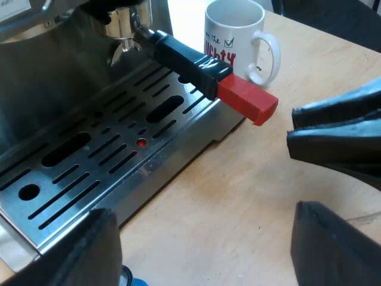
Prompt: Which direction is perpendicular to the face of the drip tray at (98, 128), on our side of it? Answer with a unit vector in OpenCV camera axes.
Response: x=0.00, y=-0.68, z=-0.74

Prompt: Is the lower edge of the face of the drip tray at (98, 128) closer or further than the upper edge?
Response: closer

